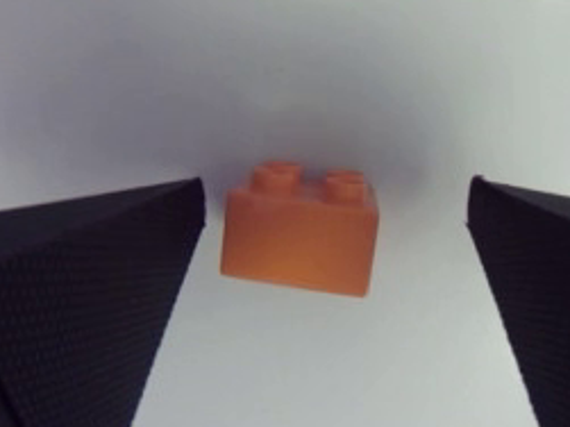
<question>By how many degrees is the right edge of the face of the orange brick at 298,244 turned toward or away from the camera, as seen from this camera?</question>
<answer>7° toward the camera.</answer>
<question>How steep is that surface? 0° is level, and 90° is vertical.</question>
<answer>1°.</answer>
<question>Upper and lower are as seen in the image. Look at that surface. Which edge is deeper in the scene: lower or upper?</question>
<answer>The lower edge.</answer>
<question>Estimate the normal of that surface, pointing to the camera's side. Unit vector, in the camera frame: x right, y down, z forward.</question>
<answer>(-0.15, 0.21, -0.97)</answer>
